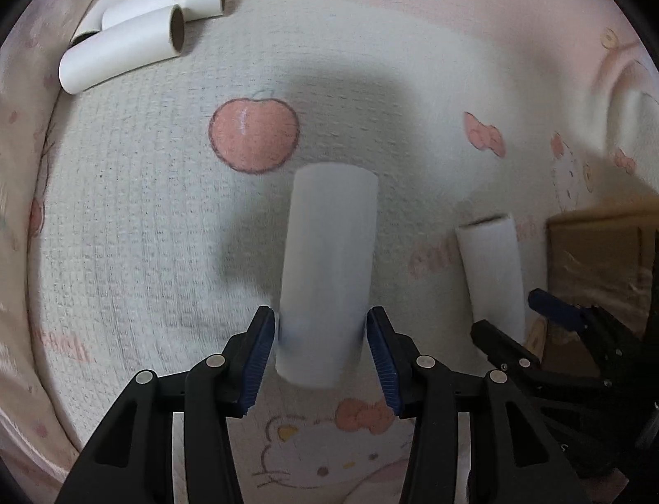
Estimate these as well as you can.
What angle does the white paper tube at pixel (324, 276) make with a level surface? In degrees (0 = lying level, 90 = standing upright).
1 deg
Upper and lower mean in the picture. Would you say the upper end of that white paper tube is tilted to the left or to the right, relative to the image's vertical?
Right
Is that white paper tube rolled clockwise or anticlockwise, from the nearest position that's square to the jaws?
Clockwise
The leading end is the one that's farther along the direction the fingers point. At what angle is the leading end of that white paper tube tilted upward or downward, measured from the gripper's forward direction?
73 deg up
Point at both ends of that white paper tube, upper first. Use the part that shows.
(340, 163) and (308, 388)
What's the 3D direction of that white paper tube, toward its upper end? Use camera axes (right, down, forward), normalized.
[0.14, -0.99, 0.02]
